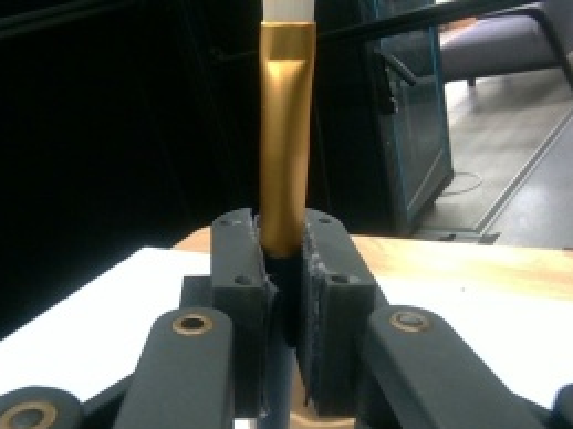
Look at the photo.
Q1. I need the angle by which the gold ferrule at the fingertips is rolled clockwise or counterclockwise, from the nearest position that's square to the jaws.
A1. 0 degrees

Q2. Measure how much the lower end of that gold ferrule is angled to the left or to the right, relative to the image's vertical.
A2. 2 degrees left

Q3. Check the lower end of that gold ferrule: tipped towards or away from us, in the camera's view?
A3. Away

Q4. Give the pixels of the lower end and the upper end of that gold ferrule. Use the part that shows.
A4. (281, 257) and (289, 22)

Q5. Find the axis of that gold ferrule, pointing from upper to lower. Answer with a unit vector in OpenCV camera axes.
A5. x=-0.03, y=0.96, z=0.27

